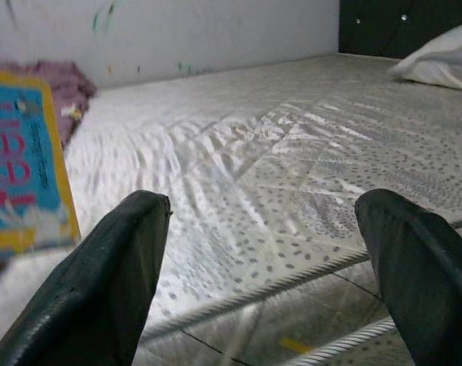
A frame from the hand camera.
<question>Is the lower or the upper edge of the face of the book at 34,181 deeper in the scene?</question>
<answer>upper</answer>
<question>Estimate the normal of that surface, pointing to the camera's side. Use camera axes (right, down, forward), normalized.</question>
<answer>x=0.56, y=-0.33, z=-0.76</answer>
